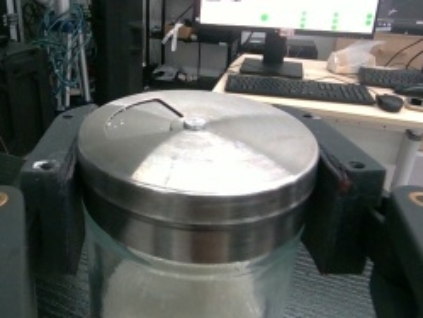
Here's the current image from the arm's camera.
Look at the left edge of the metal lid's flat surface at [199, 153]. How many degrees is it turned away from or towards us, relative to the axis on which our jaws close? Towards by 1 degree.
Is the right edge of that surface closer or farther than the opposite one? Farther.
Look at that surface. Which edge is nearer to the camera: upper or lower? Lower.
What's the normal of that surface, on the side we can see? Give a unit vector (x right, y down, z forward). [0.10, -0.83, -0.54]
